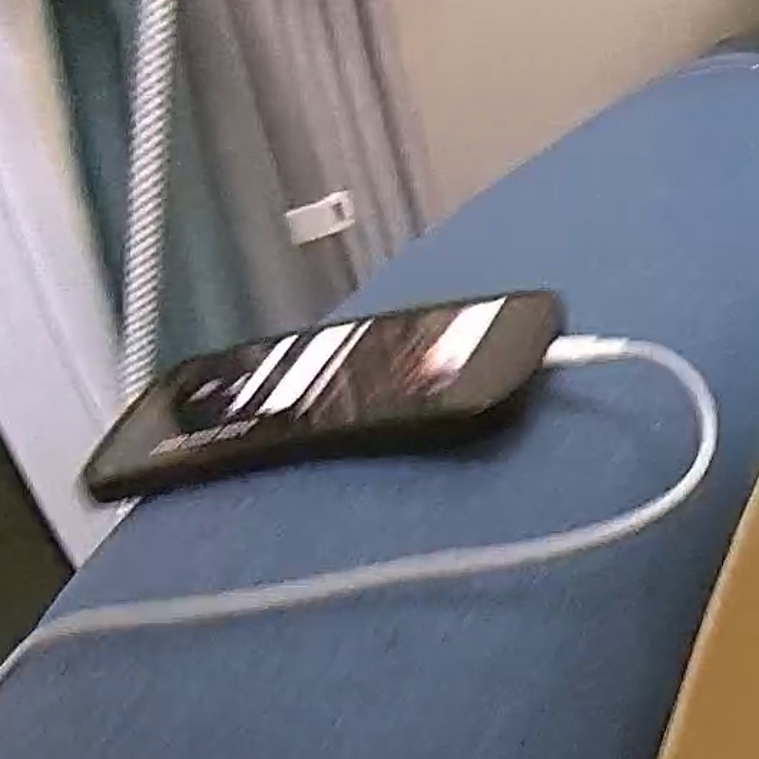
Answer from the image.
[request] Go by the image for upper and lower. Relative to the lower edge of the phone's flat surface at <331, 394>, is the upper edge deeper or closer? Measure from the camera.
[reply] deeper
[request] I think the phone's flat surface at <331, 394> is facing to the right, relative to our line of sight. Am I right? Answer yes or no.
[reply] no
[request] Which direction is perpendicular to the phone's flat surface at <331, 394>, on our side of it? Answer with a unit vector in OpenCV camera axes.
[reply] x=-0.30, y=-0.85, z=-0.44
